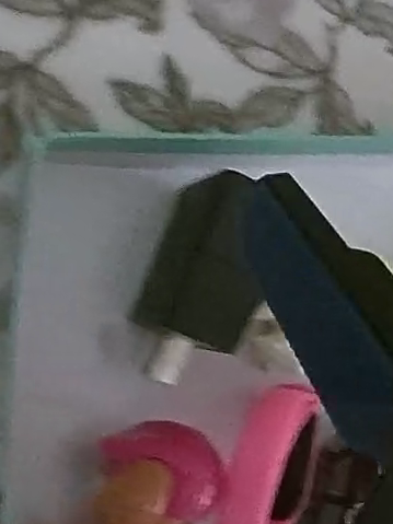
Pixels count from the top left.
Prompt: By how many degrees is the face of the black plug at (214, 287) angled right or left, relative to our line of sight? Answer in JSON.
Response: {"direction": "right", "degrees": 23}

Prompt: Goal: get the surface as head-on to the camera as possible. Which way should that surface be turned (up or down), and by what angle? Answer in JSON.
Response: {"turn": "up", "degrees": 4}

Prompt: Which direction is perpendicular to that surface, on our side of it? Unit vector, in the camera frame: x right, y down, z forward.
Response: x=0.37, y=0.03, z=-0.93

